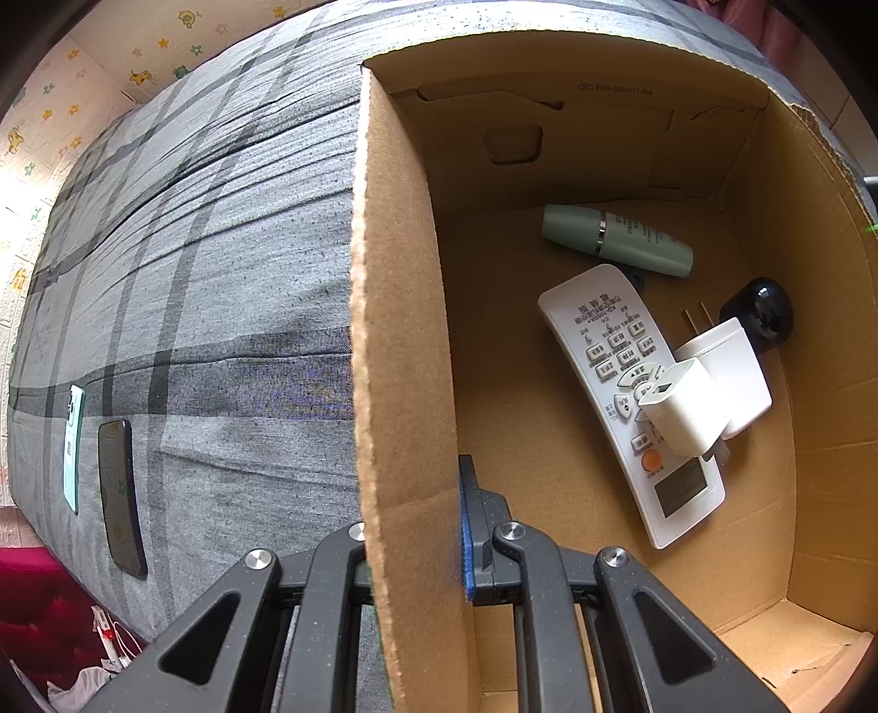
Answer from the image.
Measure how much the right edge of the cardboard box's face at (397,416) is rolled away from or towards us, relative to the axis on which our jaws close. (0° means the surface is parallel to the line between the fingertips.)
62 degrees away
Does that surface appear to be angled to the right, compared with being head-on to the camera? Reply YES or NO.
YES
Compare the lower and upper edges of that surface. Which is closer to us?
lower
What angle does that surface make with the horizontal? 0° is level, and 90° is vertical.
75 degrees
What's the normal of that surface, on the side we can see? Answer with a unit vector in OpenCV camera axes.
[0.90, -0.20, -0.39]
